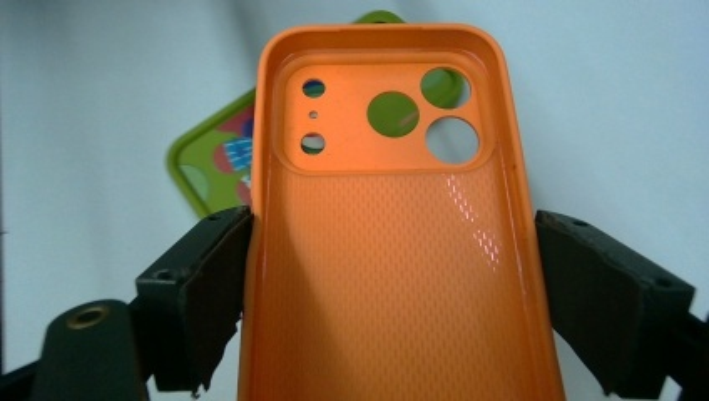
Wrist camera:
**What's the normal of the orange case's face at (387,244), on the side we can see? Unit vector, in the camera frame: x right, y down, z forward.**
x=0.01, y=-0.33, z=-0.94

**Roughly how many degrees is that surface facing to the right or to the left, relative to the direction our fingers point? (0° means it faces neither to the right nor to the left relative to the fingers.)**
0 degrees

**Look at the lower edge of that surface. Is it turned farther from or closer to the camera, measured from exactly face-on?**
closer

